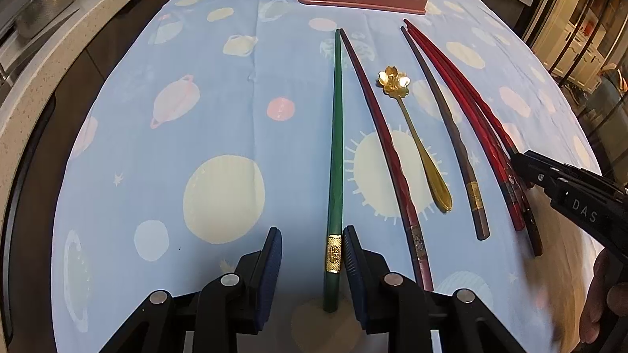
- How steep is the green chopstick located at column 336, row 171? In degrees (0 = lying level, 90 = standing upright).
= 0 deg
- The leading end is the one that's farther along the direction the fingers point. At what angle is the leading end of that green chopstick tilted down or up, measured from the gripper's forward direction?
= 46 deg up
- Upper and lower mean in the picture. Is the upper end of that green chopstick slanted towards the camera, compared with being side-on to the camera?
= no
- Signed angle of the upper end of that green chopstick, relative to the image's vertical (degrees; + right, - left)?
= 2
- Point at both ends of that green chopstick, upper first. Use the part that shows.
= column 337, row 29 and column 329, row 313
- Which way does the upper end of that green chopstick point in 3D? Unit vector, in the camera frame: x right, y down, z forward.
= (0.07, -0.89, 0.45)
